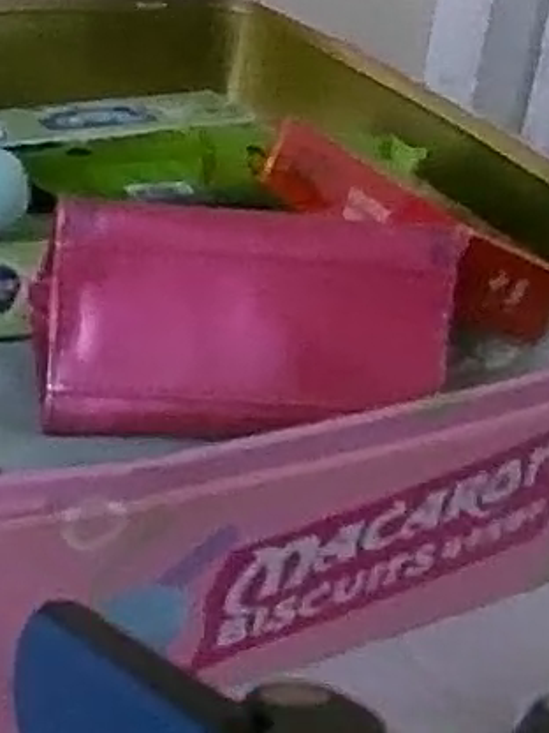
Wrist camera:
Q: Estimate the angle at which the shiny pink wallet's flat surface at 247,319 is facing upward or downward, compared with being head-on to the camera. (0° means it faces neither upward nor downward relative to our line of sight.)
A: 1 degree down
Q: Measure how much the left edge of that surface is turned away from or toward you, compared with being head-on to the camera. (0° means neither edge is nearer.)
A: 14 degrees toward
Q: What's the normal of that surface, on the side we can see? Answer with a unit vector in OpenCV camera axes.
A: x=0.27, y=0.04, z=-0.96
